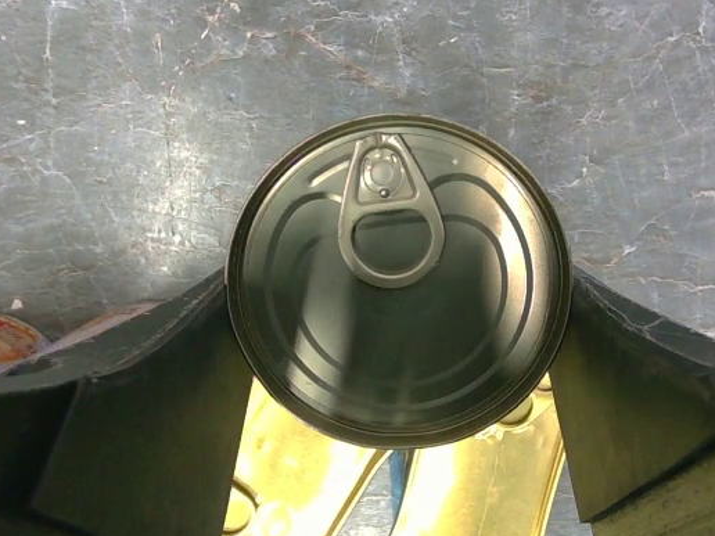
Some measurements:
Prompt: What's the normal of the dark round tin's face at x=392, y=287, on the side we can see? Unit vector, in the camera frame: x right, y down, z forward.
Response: (-0.07, 0.10, -0.99)

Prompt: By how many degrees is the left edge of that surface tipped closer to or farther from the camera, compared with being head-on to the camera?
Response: 1 degree farther

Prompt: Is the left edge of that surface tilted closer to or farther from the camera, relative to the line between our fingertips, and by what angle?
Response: 1 degree closer

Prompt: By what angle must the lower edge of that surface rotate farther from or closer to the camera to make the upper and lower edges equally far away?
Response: turn it 8 degrees closer to the camera

